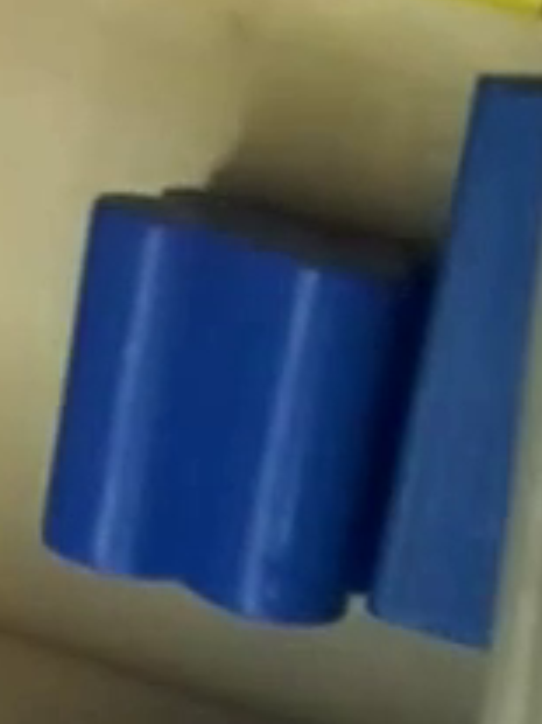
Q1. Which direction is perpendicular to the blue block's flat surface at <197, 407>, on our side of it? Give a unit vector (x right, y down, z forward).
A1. (-0.27, 0.06, -0.96)

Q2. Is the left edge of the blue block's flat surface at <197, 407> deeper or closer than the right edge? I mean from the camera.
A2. deeper

